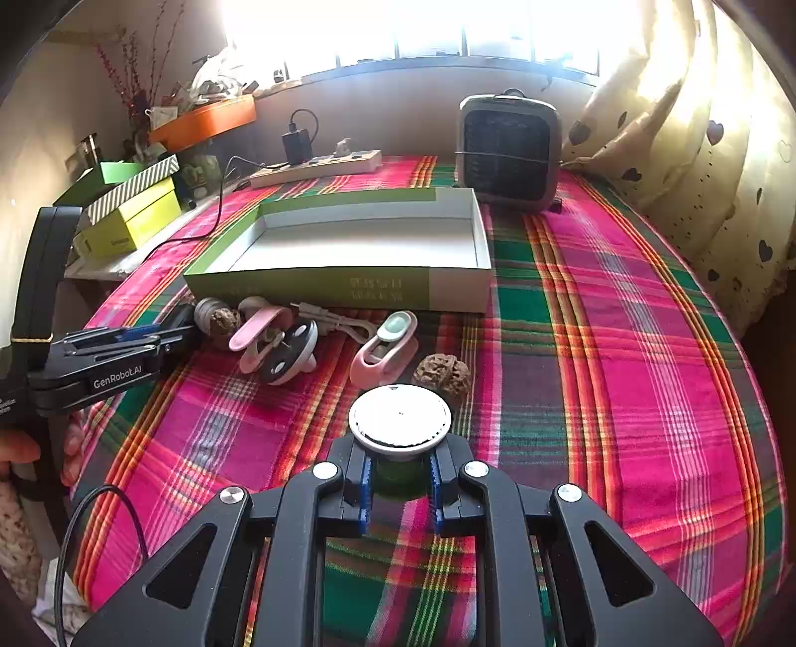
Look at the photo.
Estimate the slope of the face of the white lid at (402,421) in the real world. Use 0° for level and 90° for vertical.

17°

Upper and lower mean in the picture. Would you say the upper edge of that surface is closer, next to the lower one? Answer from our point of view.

no

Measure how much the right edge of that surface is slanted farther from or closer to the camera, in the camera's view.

0°

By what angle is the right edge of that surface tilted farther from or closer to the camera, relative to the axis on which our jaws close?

closer by 1°

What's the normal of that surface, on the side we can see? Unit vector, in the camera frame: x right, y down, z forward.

(-0.01, -0.89, -0.45)

